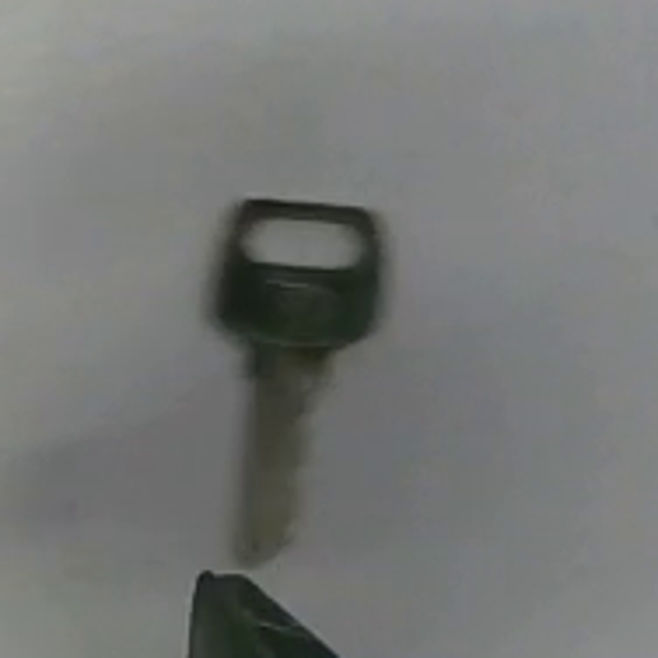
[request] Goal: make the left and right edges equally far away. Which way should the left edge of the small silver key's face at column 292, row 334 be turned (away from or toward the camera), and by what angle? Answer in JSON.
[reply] {"turn": "away", "degrees": 12}
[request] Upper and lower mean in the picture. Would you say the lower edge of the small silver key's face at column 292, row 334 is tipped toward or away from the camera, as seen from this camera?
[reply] away
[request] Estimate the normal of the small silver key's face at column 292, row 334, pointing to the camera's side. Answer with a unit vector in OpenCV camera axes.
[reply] [0.22, 0.20, -0.96]
